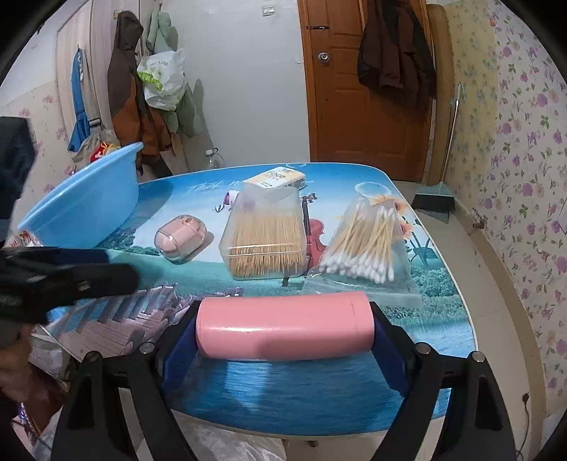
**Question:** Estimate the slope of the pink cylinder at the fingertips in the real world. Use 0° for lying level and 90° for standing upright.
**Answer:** 0°

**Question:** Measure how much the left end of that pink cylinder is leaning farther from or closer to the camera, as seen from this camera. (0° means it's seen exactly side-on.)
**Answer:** 4° farther

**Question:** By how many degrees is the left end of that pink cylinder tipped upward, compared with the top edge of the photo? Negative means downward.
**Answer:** -3

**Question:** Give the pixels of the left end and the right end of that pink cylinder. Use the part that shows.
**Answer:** (196, 329) and (373, 319)

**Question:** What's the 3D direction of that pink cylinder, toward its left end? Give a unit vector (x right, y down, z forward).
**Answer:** [-1.00, 0.08, 0.03]

